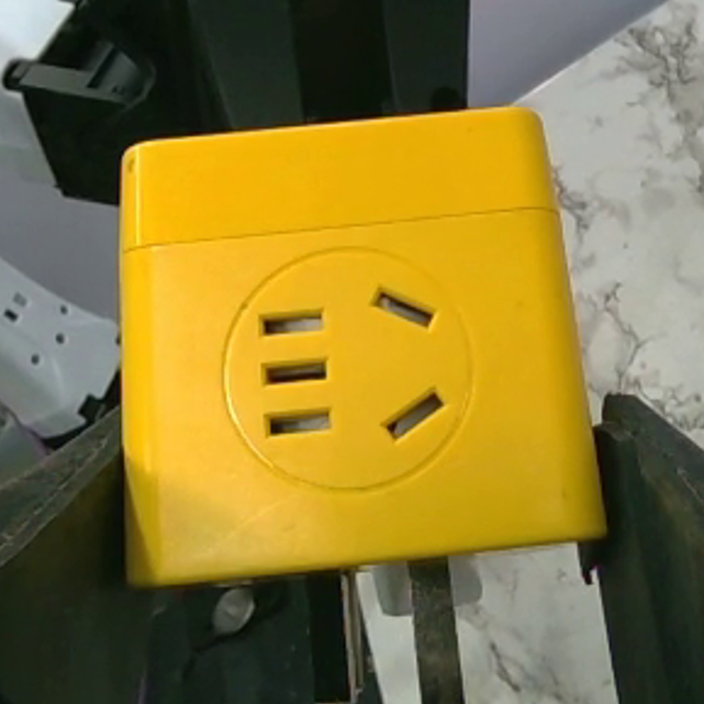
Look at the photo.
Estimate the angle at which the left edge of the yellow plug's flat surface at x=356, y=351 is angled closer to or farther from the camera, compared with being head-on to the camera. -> Farther by 4°
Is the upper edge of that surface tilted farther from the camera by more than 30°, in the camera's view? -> No
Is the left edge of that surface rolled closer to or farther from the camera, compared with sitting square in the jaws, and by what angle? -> Closer by 1°
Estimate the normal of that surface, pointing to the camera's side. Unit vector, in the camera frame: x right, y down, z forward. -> [-0.07, -0.27, -0.96]
